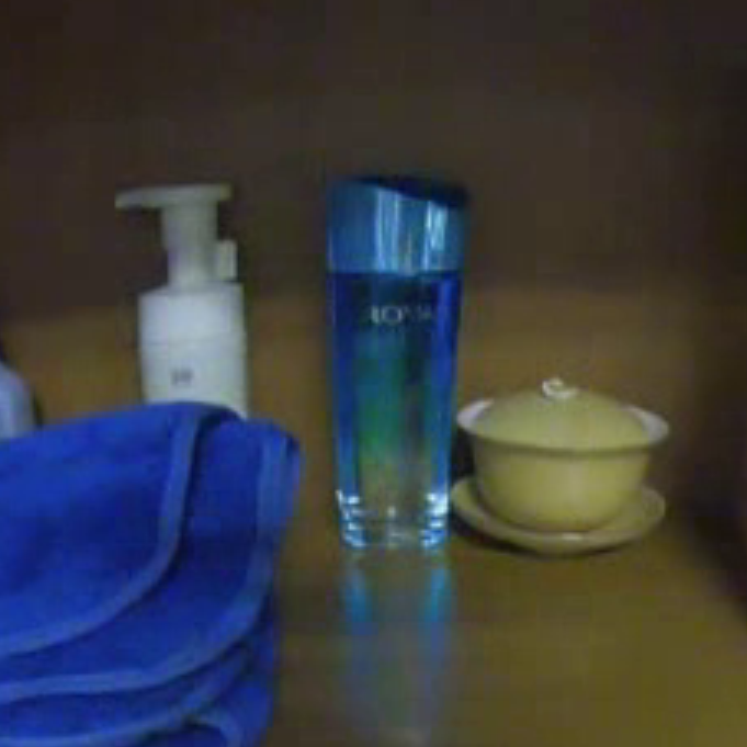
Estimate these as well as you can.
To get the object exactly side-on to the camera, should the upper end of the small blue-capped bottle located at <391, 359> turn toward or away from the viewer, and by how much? Turn it away from the viewer by 19 degrees.
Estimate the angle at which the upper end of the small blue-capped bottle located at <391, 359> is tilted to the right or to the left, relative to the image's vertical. Right by 1 degree.
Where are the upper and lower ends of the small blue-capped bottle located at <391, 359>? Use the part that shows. <397, 175> and <391, 547>
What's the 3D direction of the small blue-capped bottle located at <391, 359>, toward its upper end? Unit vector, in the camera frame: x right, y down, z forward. x=-0.02, y=-0.95, z=-0.33
